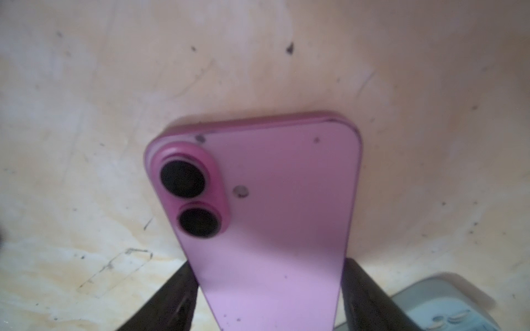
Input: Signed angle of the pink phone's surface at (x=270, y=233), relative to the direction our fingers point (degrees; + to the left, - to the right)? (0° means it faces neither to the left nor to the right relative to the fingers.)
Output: -2
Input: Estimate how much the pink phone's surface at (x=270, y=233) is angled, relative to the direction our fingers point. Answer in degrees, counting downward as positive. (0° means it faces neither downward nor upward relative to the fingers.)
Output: 3
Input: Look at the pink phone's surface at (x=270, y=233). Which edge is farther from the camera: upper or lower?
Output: Lower.
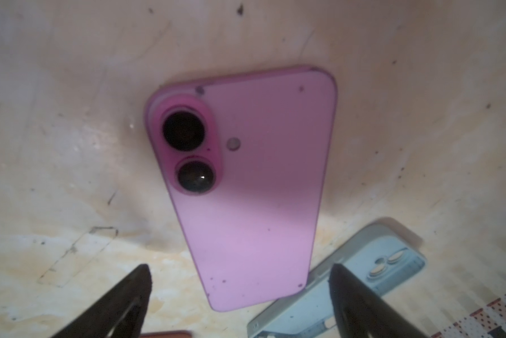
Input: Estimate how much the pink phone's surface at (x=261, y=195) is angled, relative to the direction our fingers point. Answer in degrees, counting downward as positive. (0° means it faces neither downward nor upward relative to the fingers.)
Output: 5
